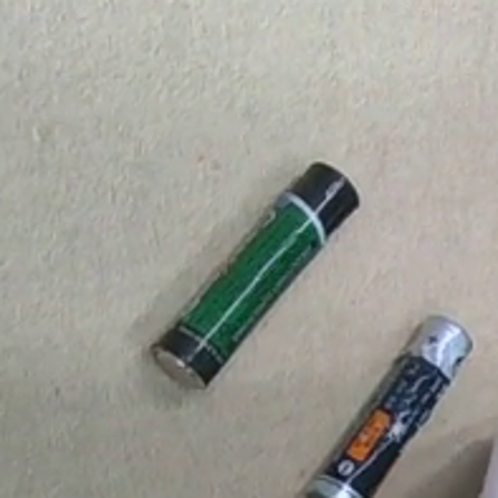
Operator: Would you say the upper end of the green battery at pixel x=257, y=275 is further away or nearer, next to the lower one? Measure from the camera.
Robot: Further away.
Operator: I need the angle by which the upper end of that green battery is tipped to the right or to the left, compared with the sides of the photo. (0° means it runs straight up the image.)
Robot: 40 degrees right.
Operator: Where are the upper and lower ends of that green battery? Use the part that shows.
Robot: x=342, y=174 and x=172, y=377
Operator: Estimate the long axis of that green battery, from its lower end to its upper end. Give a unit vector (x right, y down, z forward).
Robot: [0.60, -0.70, 0.38]
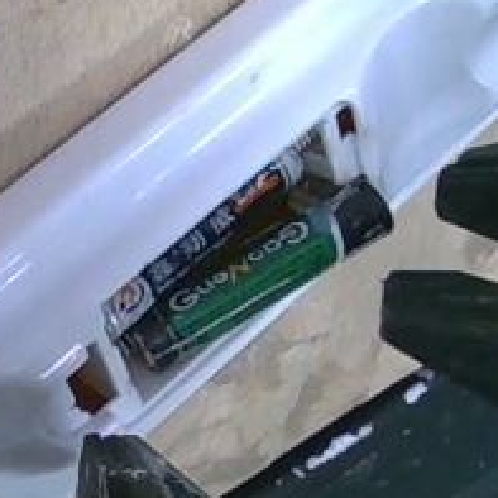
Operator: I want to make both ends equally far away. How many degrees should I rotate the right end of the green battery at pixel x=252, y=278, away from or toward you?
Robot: Turn it 19 degrees toward me.
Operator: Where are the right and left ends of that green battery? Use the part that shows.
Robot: x=384, y=198 and x=128, y=353
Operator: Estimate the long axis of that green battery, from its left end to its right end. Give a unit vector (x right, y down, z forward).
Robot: [0.80, -0.49, 0.33]
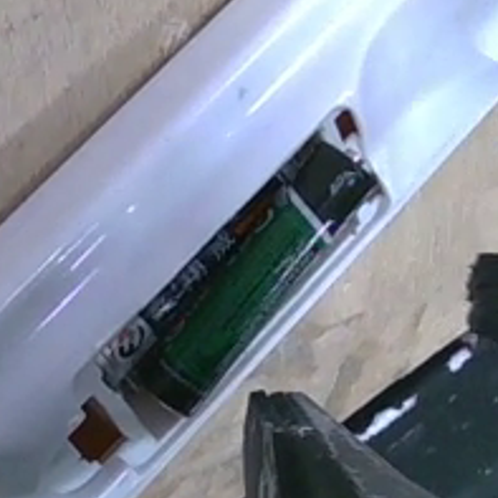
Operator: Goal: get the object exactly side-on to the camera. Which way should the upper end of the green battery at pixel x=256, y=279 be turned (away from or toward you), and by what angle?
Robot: Turn it 5 degrees toward me.
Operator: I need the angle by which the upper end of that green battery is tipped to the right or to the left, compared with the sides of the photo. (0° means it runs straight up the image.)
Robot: 37 degrees right.
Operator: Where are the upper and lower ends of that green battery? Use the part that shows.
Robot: x=350, y=155 and x=162, y=402
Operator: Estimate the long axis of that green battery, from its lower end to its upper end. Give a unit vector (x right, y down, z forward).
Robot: [0.60, -0.79, 0.10]
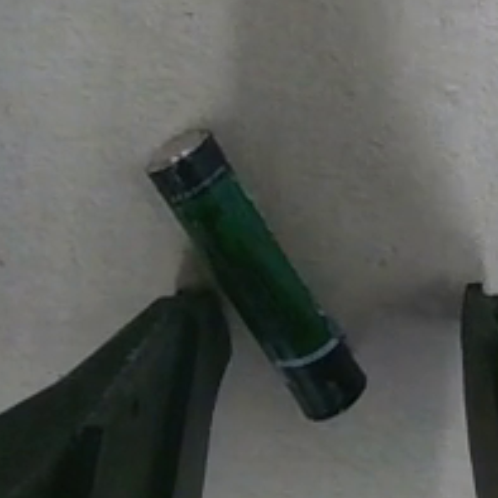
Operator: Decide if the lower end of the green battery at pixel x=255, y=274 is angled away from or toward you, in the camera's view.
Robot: Away.
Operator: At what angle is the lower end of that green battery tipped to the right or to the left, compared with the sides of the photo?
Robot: 33 degrees right.
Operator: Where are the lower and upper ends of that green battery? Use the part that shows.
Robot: x=344, y=410 and x=169, y=141
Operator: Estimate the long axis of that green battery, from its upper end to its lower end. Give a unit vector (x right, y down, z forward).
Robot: [0.51, 0.78, 0.36]
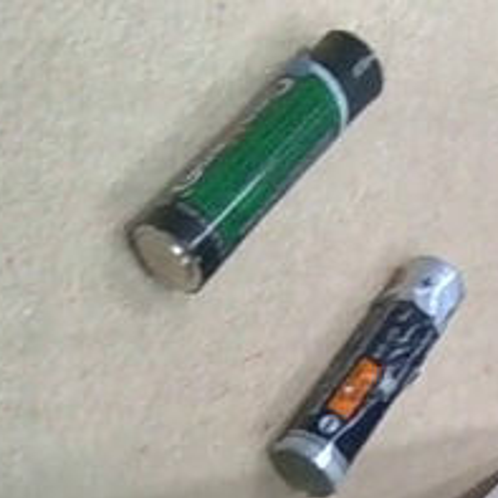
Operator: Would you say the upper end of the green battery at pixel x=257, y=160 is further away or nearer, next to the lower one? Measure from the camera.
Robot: Further away.
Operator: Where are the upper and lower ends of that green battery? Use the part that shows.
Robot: x=367, y=45 and x=150, y=272
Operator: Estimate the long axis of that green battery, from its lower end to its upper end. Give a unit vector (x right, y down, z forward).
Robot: [0.56, -0.61, 0.56]
